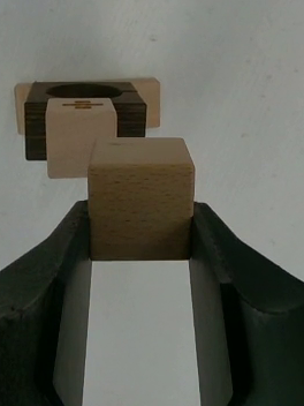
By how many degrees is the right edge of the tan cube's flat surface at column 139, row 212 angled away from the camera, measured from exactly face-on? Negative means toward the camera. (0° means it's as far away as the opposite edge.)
1
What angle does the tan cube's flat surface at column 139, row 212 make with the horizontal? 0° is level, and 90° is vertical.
8 degrees
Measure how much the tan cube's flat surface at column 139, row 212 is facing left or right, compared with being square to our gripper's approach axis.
right by 3 degrees
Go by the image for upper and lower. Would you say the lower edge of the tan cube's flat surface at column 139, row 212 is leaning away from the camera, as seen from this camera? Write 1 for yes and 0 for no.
1
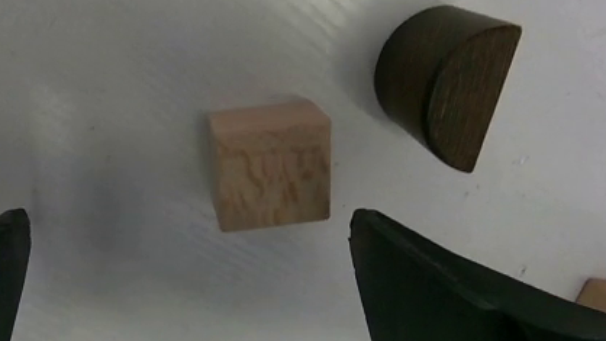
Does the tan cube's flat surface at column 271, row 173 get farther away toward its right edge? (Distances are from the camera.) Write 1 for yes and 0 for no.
1
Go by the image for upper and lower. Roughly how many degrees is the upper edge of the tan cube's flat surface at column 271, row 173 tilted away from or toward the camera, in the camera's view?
toward by 26 degrees
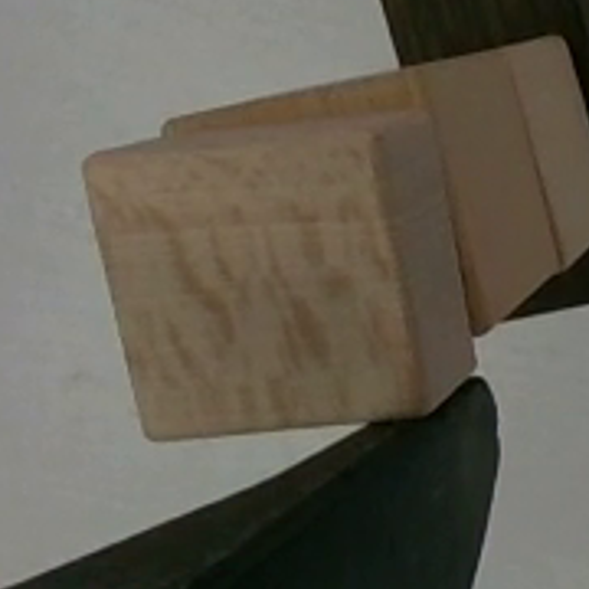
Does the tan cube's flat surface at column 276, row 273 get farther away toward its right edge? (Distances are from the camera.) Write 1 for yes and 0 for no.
0
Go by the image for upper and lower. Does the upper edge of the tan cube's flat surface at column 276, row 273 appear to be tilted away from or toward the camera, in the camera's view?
toward
